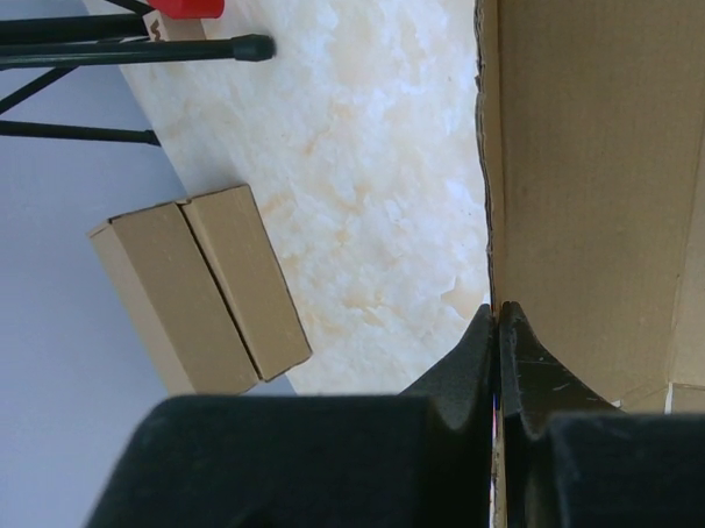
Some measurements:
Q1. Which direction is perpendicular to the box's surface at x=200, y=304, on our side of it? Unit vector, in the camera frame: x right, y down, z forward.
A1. (0.46, -0.05, -0.89)

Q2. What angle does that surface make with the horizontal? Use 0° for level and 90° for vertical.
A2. 84 deg

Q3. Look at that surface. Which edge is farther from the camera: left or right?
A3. Right

